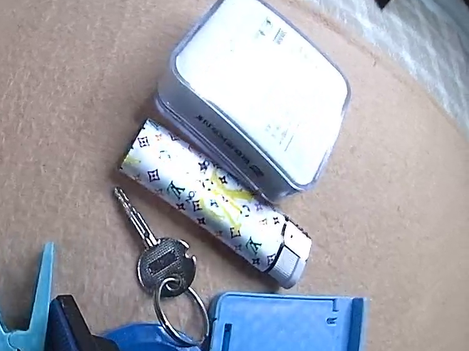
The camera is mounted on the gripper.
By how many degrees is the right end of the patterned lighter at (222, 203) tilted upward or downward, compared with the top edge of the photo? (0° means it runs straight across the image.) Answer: 36 degrees down
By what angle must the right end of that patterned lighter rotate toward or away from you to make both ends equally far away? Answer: Turn it 15 degrees toward me
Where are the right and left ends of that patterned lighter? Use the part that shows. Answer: (305, 269) and (133, 142)
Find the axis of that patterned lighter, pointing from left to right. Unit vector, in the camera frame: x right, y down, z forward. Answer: x=0.81, y=0.54, z=0.23
